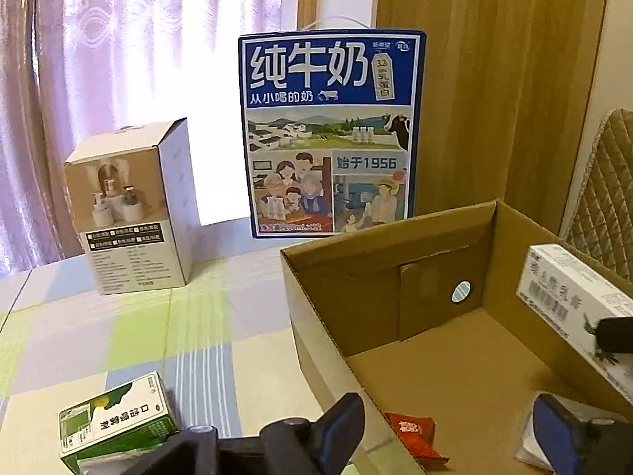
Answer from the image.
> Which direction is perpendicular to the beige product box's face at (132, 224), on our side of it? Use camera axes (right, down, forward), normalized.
[0.05, 0.47, -0.88]
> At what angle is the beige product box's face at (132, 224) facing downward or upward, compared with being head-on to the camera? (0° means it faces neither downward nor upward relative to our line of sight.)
Down by 28 degrees
